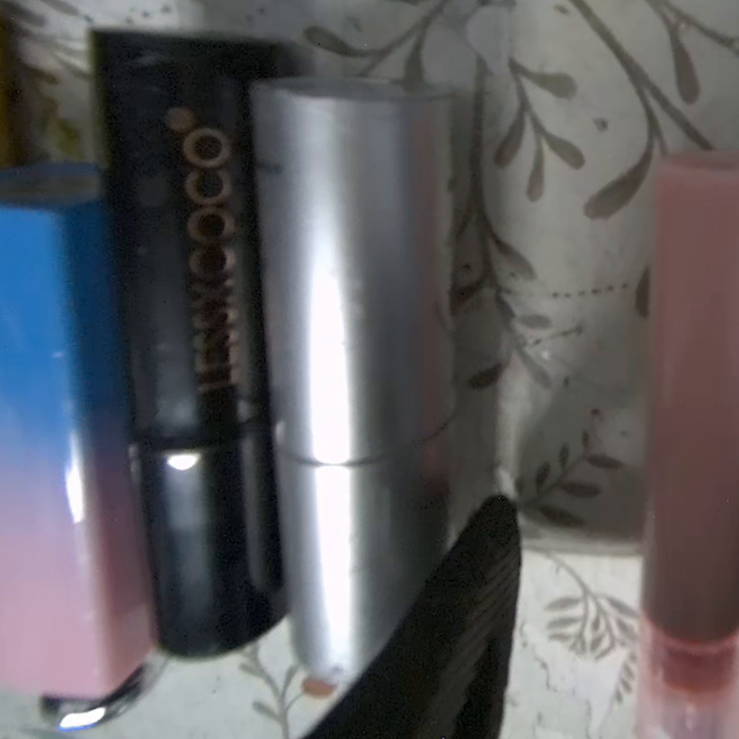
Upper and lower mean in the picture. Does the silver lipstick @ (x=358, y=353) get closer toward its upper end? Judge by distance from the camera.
Yes
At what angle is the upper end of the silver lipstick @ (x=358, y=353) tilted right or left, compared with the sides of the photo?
0 deg
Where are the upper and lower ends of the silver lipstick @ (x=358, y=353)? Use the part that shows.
(x=359, y=79) and (x=356, y=680)
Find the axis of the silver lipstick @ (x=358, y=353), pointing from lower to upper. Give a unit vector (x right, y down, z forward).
x=-0.04, y=-0.89, z=-0.45
